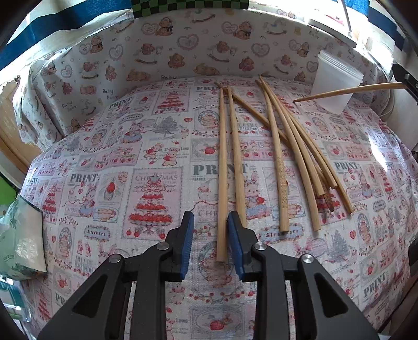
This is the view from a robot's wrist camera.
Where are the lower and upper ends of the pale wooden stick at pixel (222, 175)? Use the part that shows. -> (221, 261) and (221, 89)
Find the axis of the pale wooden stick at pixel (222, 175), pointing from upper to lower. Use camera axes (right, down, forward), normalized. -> x=-0.05, y=0.83, z=-0.56
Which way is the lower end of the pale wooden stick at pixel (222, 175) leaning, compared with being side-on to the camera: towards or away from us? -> towards us
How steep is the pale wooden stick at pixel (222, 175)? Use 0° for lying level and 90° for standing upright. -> 1°
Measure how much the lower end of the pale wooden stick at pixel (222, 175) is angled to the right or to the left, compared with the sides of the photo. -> 0°
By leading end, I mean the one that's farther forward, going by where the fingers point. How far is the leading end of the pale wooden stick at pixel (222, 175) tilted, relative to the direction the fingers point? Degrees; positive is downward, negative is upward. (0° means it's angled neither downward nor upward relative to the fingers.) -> -43
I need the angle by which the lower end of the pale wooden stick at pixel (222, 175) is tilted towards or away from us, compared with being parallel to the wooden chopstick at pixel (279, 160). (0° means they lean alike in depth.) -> towards us by 2°
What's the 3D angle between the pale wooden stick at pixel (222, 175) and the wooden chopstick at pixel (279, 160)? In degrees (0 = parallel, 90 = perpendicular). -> 5°
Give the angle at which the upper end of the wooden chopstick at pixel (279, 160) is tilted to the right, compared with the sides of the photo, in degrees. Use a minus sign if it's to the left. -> -8
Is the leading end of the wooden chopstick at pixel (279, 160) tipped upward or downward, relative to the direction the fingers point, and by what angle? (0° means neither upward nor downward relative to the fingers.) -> upward by 45°
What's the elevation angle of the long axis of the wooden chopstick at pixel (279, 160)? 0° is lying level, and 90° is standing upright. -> 2°
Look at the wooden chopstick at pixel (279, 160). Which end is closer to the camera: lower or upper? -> the lower end
